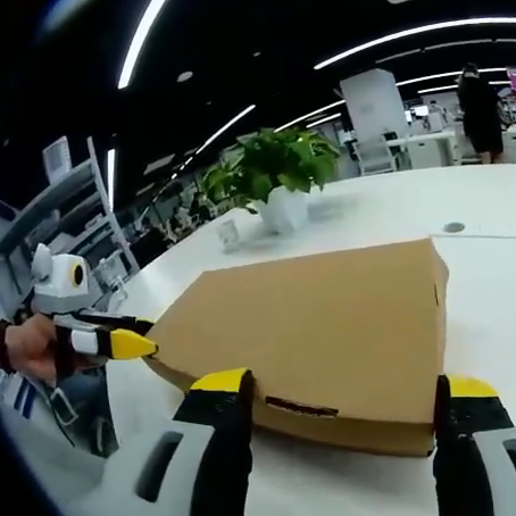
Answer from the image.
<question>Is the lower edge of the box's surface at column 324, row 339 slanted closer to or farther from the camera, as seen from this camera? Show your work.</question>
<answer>Normal (right, down, forward): (-0.45, -0.82, -0.35)
Result: Closer</answer>
